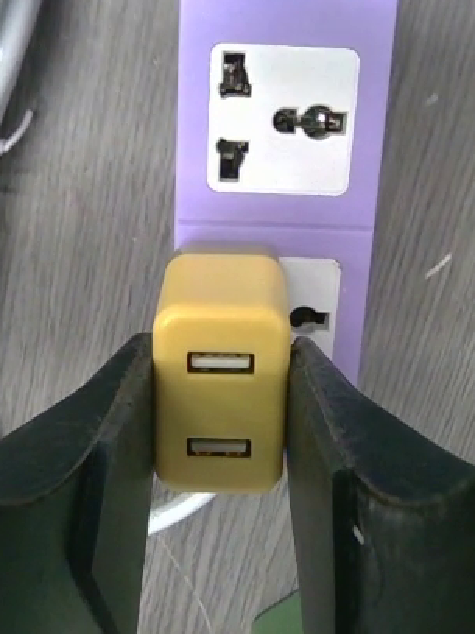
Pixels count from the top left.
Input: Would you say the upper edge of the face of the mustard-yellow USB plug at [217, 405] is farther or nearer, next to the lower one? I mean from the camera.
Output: Nearer.
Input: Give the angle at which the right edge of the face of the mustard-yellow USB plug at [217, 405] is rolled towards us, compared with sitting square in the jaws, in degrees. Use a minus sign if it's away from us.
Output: 0
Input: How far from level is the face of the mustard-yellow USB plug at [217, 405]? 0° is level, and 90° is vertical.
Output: 4°.
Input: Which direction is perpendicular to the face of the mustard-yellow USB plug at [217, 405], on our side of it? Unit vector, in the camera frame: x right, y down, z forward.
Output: [0.01, 0.31, -0.95]
